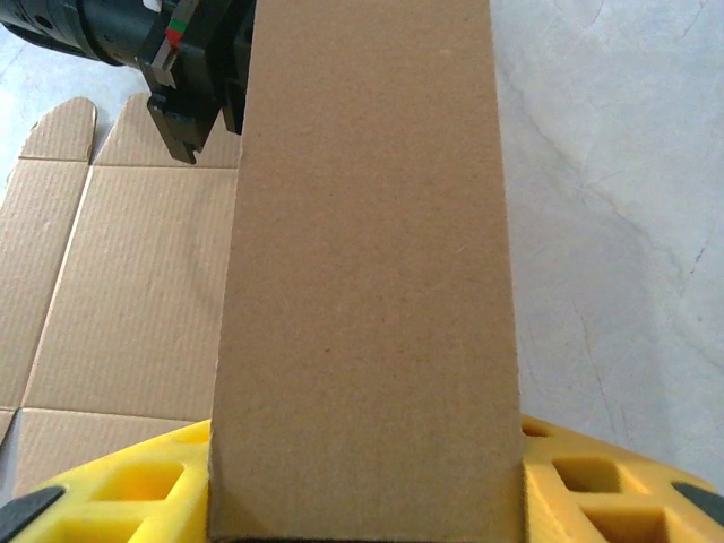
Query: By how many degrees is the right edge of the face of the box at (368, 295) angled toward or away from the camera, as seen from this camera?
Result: away from the camera by 2 deg
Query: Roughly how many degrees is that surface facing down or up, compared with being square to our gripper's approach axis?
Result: up by 42 deg
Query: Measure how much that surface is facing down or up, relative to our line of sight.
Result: up by 13 deg
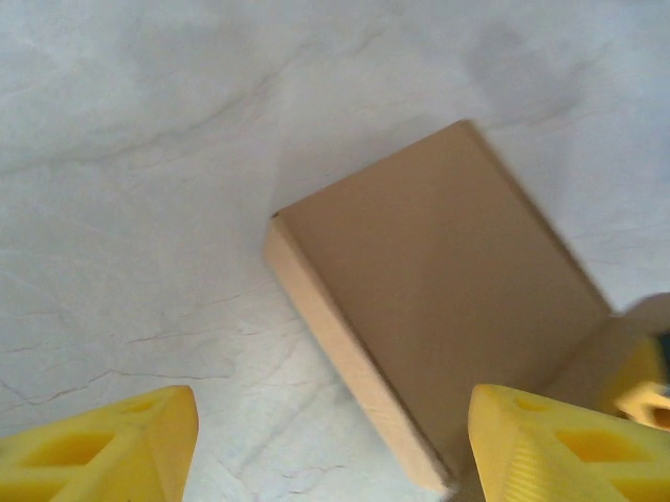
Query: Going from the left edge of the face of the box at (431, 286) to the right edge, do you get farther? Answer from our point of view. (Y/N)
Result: Y
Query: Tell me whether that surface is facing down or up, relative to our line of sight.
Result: up
